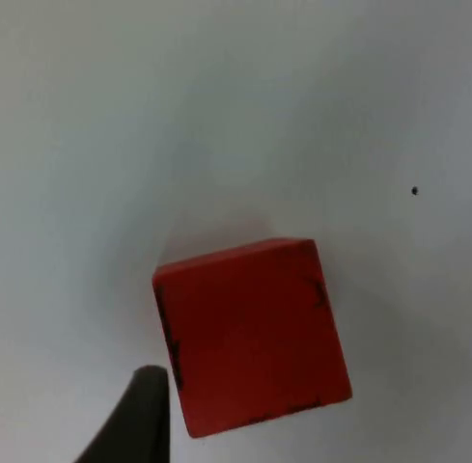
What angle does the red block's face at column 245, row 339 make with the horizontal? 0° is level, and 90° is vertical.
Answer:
2 deg
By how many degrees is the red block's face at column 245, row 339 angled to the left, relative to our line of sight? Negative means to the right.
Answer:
-7
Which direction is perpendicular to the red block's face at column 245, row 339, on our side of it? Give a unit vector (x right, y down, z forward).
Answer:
x=0.11, y=-0.08, z=-0.99
